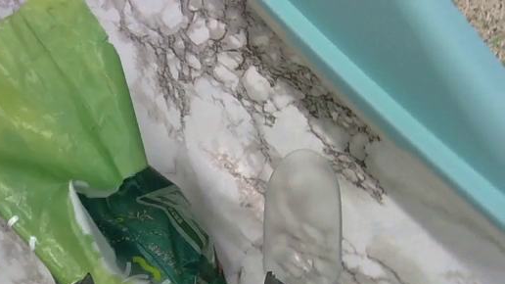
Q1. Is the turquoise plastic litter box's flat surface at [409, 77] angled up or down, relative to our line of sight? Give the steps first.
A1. Normal (right, down, forward): (-0.79, 0.51, -0.35)
Result: down

